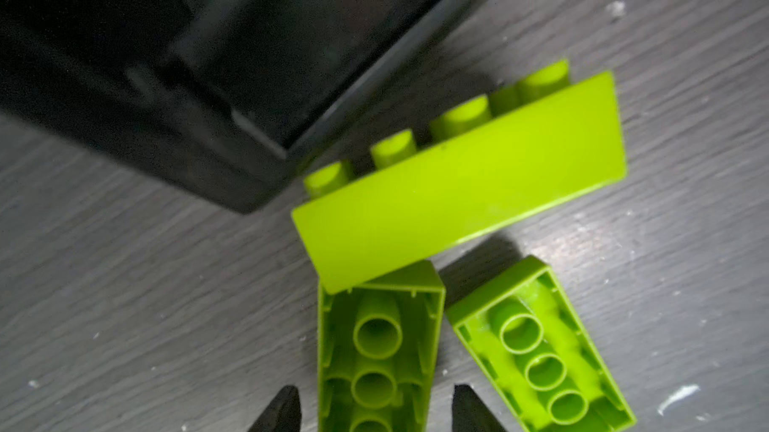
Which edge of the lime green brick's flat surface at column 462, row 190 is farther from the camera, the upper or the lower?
The lower edge.

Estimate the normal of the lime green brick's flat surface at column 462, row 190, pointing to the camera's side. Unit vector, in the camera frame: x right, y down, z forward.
x=0.03, y=0.22, z=-0.97

